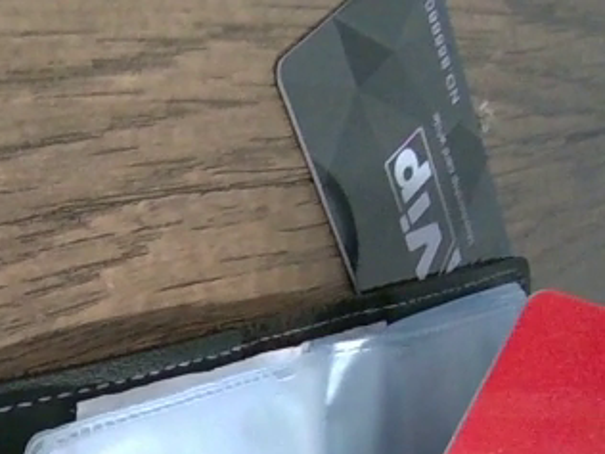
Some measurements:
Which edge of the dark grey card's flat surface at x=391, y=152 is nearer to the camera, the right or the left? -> Left.
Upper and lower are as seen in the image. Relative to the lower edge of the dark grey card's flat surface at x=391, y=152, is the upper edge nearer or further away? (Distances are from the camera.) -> Further away.
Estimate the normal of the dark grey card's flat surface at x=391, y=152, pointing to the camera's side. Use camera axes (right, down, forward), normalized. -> x=0.80, y=-0.13, z=-0.58
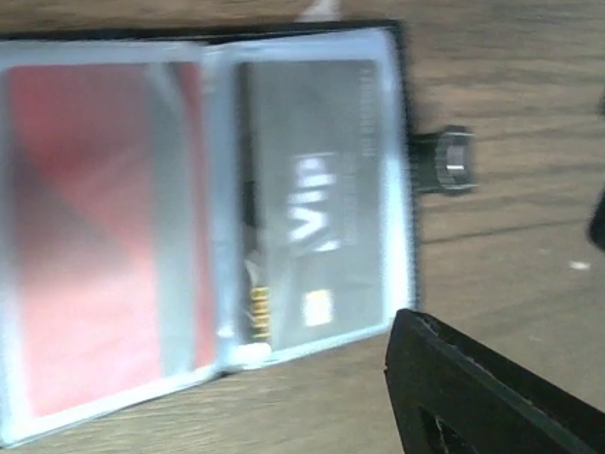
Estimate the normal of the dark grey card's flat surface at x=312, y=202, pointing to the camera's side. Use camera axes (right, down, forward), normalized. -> x=0.61, y=0.17, z=-0.77
